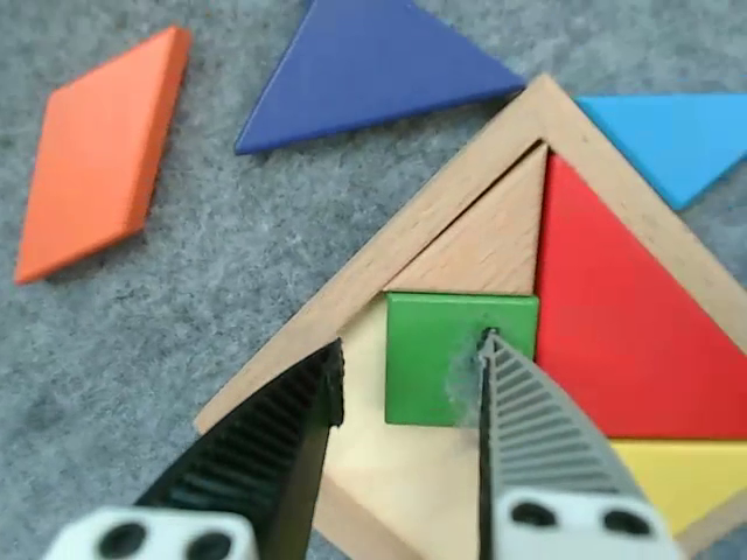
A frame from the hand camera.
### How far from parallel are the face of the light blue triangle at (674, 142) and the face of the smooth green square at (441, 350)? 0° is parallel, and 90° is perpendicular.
1°

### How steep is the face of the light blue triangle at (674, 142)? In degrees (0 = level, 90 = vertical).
1°

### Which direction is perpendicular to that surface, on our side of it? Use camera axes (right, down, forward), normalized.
(-0.09, 0.25, -0.96)

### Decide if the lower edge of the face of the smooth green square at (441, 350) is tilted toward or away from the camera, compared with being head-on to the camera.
Away from the camera

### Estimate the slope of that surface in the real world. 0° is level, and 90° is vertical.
1°

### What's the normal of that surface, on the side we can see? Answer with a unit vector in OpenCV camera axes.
(-0.08, 0.27, -0.96)

